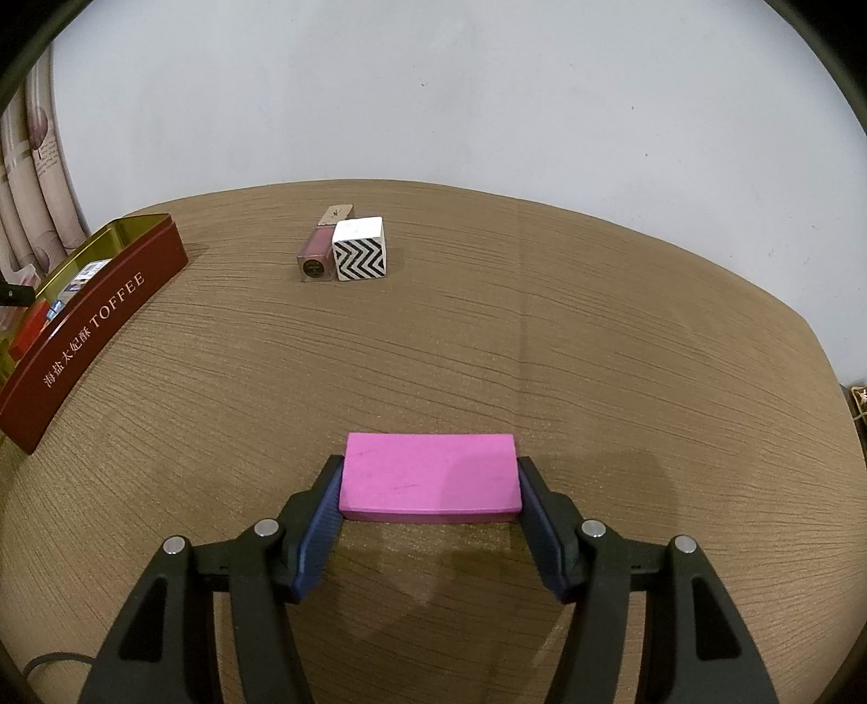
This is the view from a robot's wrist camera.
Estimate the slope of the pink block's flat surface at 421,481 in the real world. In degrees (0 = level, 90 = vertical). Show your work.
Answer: Normal (right, down, forward): (0.02, -0.66, -0.75)
Up: (0.01, -0.68, -0.74)
Result: 1 degree
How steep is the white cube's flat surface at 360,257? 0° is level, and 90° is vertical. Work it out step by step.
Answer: Normal (right, down, forward): (0.10, 0.67, -0.73)
Up: (0.01, -0.68, -0.74)
Result: 85 degrees
